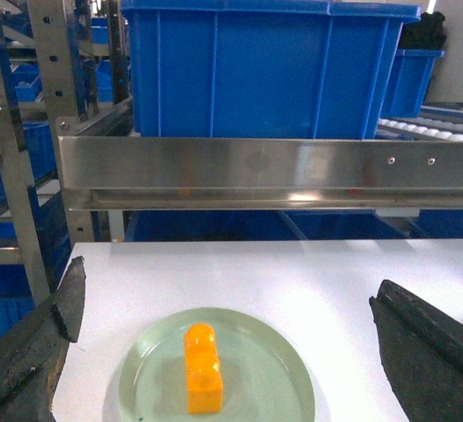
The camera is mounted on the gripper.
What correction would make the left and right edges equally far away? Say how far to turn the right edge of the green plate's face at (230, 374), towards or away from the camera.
turn it 7° towards the camera
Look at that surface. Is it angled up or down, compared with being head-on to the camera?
up
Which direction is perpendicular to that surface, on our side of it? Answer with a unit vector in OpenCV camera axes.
[0.09, -0.86, -0.51]
